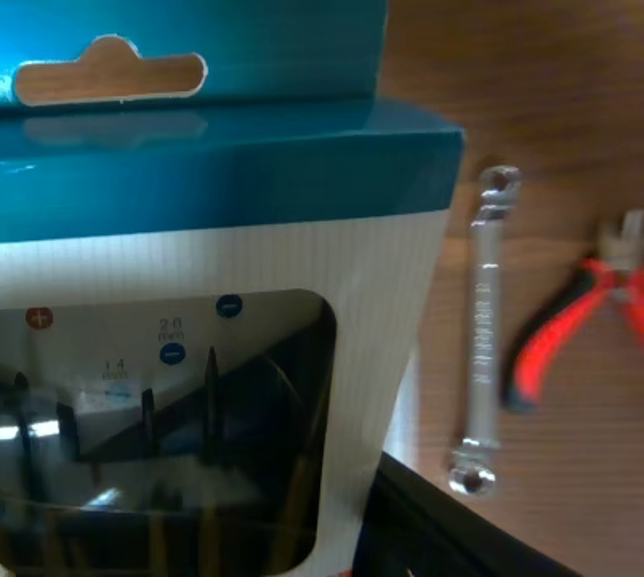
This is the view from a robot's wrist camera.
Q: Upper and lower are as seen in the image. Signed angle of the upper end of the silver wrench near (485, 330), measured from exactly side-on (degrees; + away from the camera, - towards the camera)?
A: -6
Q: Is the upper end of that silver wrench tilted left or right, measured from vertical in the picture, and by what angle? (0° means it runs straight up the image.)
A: 2° right
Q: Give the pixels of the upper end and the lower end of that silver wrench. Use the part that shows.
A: (490, 167) and (479, 498)
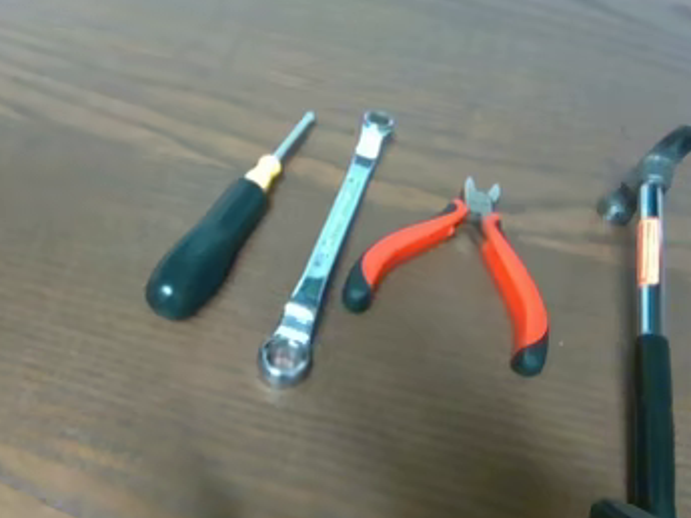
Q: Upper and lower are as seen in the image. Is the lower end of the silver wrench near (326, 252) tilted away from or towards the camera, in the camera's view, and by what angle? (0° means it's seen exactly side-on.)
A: 48° towards the camera
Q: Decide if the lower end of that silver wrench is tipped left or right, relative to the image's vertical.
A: left
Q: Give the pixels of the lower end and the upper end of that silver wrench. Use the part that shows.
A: (271, 385) and (383, 112)
